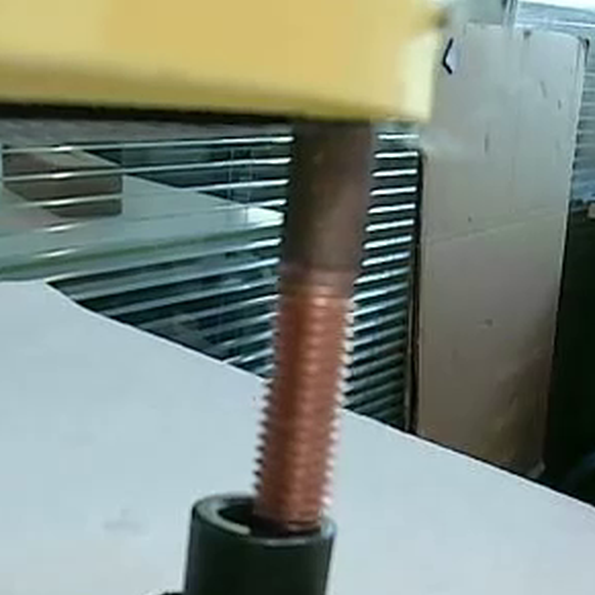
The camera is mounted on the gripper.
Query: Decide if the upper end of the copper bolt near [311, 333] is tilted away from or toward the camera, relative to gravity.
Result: away
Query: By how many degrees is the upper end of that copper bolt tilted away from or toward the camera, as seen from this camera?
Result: 3° away
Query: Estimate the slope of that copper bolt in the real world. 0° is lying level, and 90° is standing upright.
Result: 71°
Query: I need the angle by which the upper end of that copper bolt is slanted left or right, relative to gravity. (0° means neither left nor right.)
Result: 0°
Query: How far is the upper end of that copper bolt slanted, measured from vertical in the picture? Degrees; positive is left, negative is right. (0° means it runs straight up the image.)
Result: -7
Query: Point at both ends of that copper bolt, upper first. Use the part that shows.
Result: [336, 121] and [287, 531]
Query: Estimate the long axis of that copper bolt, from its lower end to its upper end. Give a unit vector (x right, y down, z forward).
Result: x=0.12, y=-0.99, z=0.08
